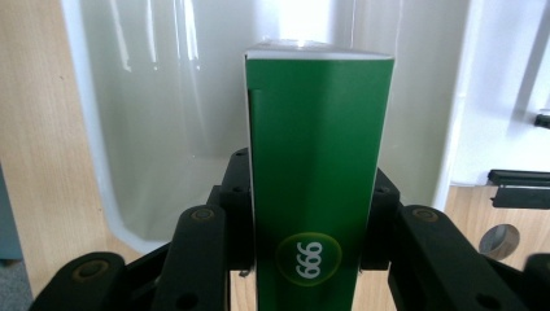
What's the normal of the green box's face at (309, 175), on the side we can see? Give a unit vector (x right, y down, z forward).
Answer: [0.00, 0.36, -0.93]
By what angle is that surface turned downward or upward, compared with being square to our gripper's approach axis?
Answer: 4° down
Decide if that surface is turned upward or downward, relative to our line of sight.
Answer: down
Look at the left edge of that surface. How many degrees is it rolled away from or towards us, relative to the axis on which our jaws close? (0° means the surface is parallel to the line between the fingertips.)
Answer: 0°
